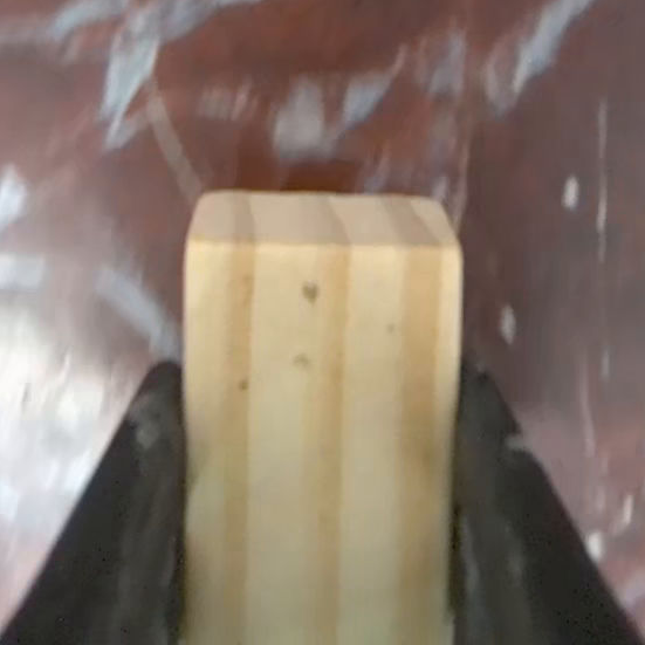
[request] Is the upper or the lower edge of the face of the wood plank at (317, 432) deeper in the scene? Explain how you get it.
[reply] Normal (right, down, forward): [0.05, 0.40, -0.92]
Result: lower
